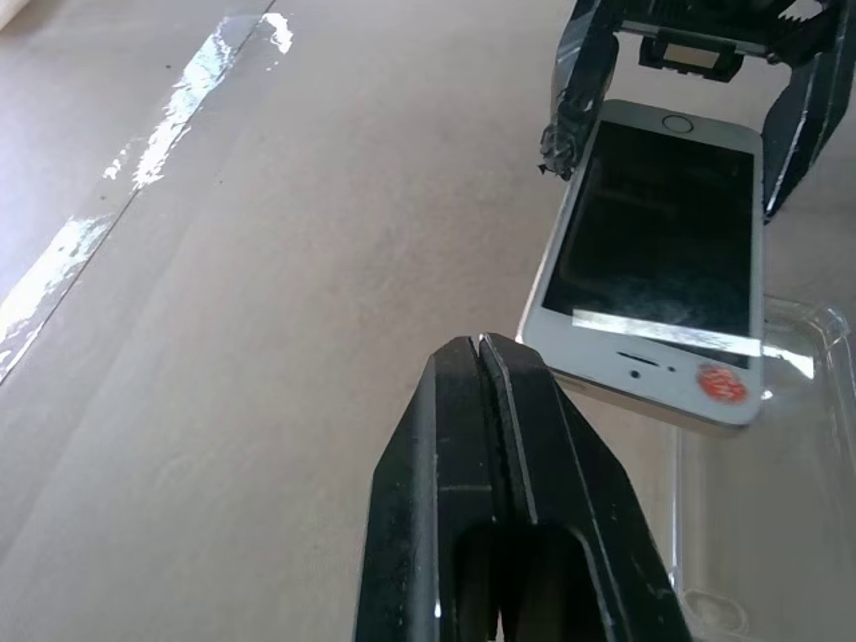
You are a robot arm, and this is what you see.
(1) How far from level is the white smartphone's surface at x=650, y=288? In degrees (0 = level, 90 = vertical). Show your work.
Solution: Normal (right, down, forward): (-0.02, -0.55, -0.83)
Up: (-0.01, -0.60, -0.80)
Result: 3°
